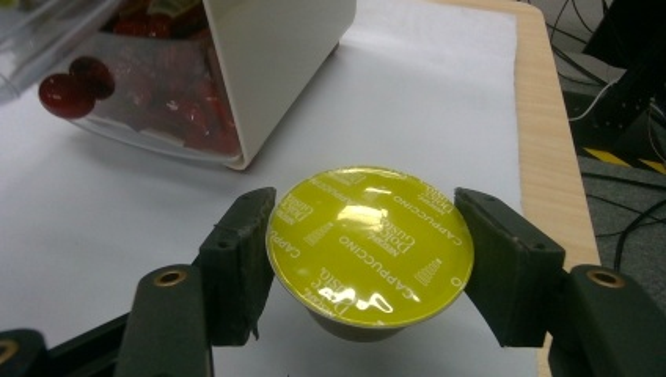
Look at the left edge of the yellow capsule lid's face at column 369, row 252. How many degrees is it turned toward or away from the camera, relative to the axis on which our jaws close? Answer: toward the camera by 1°
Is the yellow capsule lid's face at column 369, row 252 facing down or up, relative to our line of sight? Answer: up
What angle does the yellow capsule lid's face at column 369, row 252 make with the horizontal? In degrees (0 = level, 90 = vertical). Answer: 5°
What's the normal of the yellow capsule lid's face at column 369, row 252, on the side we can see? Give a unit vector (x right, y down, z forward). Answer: [0.02, -0.68, -0.73]
